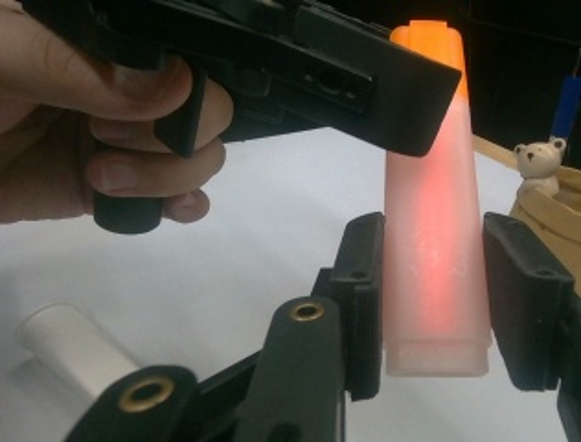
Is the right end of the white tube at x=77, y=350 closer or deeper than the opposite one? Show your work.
Ends: right x=116, y=387; left x=35, y=312
Axis, left to right (right, down, forward): [0.74, 0.44, -0.51]
Result: Closer.
